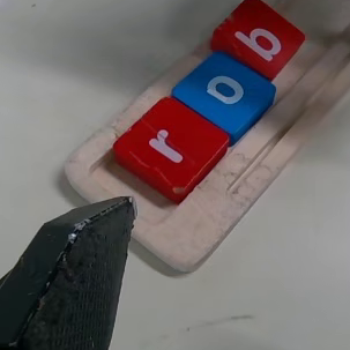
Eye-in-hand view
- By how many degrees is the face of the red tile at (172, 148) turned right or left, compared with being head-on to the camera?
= 1 deg right
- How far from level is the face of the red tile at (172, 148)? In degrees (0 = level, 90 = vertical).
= 0 deg
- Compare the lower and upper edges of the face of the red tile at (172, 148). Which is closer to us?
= the lower edge
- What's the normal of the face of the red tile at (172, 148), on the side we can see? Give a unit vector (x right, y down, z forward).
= [0.02, -0.48, -0.88]
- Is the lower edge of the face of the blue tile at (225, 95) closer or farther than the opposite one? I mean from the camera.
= closer
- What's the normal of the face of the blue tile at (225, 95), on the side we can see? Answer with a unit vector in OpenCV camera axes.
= [0.02, -0.48, -0.88]
